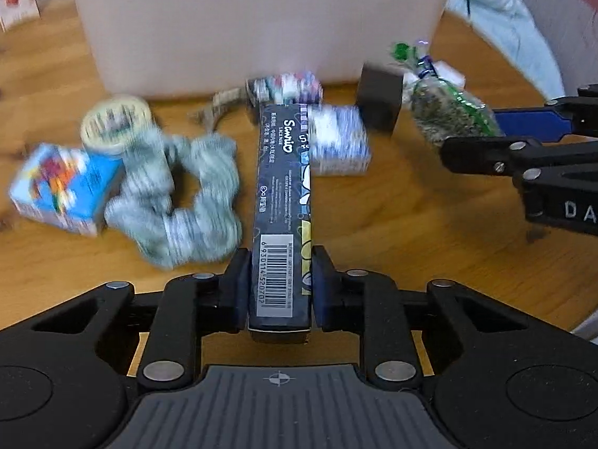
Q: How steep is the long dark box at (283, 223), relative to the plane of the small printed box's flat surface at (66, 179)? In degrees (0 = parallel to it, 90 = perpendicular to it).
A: 4°
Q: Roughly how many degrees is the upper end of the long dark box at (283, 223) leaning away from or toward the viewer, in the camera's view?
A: 32° away from the viewer
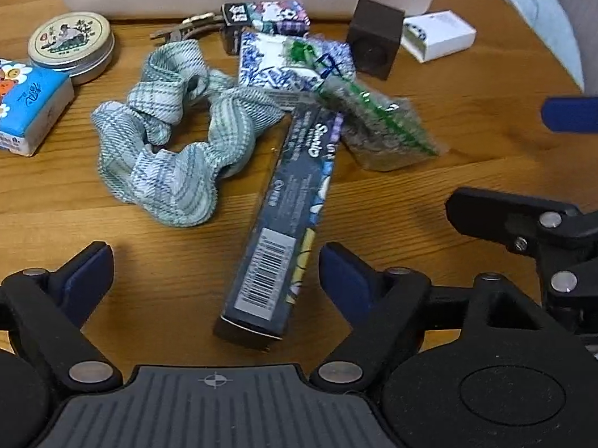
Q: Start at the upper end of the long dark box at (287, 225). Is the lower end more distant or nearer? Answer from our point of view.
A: nearer
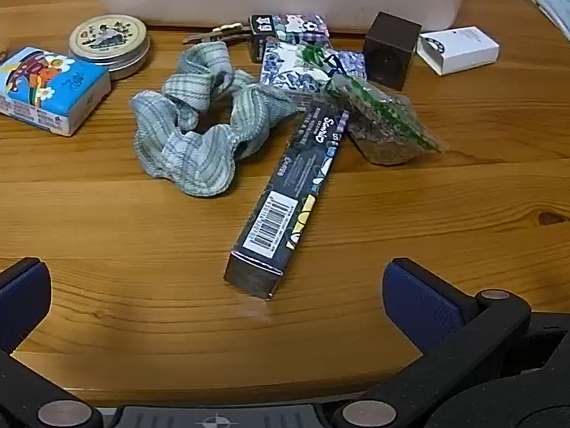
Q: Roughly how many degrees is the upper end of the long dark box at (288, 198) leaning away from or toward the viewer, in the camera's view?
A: 42° away from the viewer
